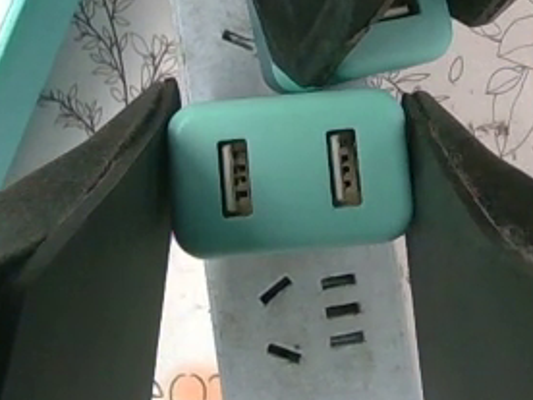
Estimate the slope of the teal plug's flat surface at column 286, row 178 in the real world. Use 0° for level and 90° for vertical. 9°
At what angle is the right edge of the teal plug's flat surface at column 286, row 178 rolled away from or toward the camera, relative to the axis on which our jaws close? toward by 1°
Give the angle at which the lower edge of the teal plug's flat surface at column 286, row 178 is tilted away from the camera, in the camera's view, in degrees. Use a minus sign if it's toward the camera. 7
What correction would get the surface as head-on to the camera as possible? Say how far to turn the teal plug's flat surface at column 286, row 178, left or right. turn it right by 1°
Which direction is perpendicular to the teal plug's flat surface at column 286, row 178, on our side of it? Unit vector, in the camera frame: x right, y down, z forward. (-0.05, 0.14, -0.99)
